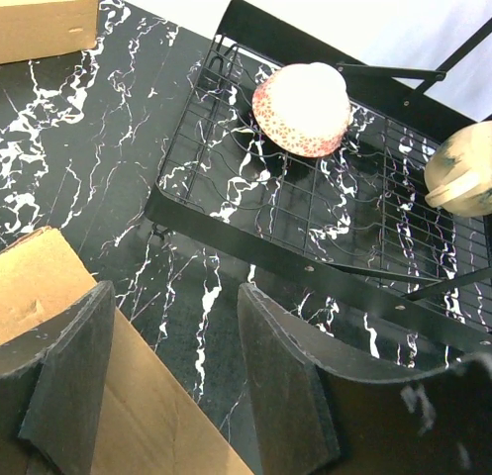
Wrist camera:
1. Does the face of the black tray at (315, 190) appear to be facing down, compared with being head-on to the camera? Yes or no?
No.
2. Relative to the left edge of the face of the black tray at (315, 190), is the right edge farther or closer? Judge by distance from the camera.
Farther.
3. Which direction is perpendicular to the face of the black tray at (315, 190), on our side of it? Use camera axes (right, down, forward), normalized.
x=0.42, y=-0.40, z=-0.81
